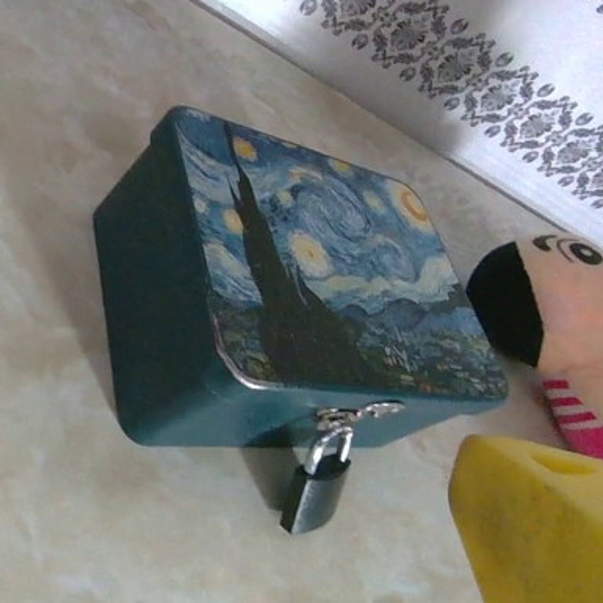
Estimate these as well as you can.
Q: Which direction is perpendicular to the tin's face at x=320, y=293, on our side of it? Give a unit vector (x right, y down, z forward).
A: (0.67, -0.46, -0.58)
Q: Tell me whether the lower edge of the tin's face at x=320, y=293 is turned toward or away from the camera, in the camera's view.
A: toward
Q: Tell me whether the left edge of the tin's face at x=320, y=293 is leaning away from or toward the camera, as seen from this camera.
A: toward
